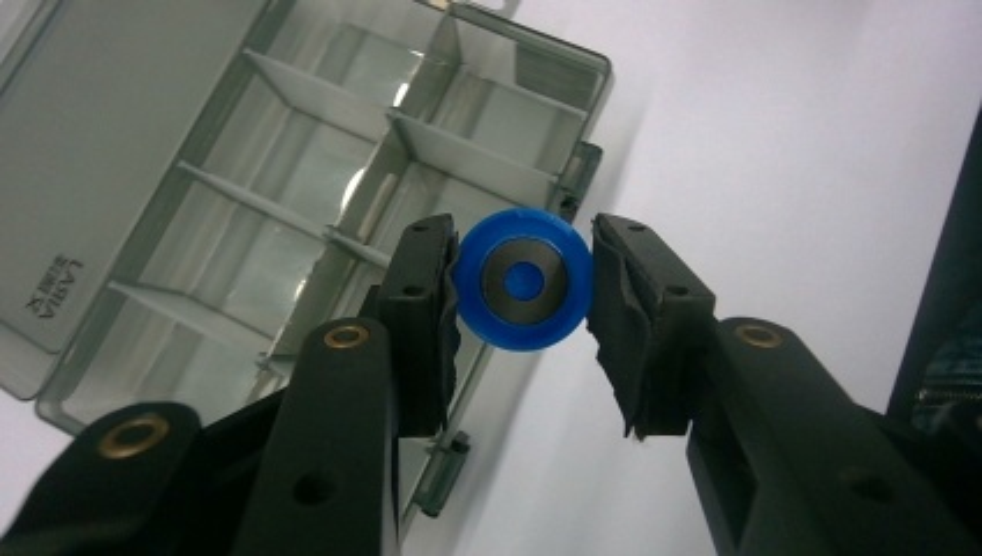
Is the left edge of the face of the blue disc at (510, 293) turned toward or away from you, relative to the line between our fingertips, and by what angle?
0 degrees

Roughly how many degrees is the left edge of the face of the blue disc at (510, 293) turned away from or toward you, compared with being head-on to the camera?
Toward me by 2 degrees

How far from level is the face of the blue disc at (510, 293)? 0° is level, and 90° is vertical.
15 degrees

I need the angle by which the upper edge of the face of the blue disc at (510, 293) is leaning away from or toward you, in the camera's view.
Toward me by 7 degrees

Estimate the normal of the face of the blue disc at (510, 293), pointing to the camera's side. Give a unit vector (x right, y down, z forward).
[0.00, 0.09, -1.00]

